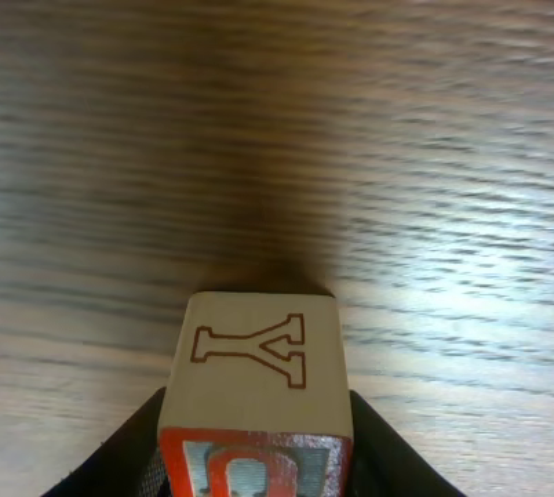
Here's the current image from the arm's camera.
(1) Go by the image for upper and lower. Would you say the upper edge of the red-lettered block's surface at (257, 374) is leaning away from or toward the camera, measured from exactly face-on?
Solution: away
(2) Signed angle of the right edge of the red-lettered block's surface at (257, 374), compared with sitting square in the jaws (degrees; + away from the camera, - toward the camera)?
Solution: -2
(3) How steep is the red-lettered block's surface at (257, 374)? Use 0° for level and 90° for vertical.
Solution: 85 deg
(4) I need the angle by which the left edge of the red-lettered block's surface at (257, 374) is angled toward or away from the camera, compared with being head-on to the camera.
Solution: away by 2 deg
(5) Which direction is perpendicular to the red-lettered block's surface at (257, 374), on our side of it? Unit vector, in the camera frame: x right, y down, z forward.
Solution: x=0.00, y=-0.75, z=-0.66
